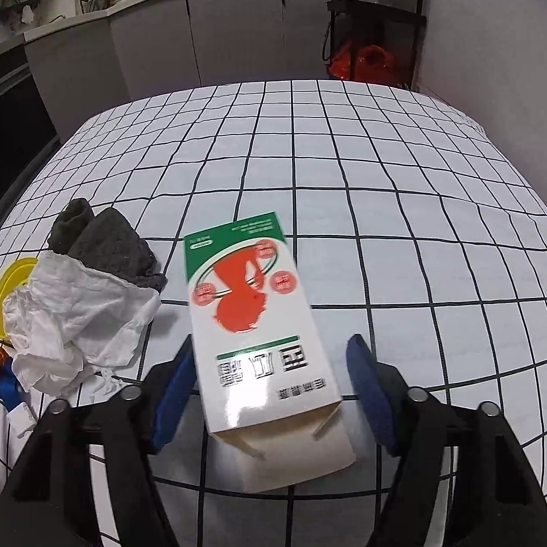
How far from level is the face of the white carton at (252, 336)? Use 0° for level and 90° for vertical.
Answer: 2 degrees.
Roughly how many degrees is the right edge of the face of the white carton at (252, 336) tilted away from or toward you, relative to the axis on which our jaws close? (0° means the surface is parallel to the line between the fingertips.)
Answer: Toward by 4 degrees.
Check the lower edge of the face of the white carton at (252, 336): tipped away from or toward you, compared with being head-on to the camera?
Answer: Toward.
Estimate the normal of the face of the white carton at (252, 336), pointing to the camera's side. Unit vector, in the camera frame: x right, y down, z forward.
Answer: [-0.08, -0.53, -0.85]
